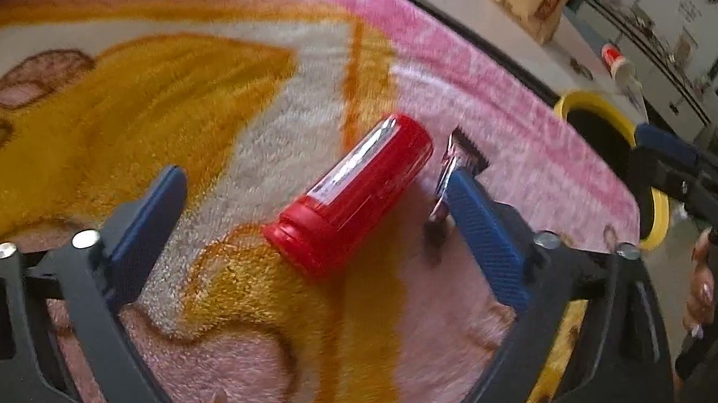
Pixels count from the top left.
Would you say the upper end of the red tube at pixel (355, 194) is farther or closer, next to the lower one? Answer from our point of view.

Farther

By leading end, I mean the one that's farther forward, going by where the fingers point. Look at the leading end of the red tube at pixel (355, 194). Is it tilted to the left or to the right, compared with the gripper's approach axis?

To the right

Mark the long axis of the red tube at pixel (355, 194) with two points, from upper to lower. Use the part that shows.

(417, 122) and (290, 262)

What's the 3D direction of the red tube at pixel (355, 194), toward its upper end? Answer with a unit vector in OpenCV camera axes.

(0.57, -0.67, 0.48)

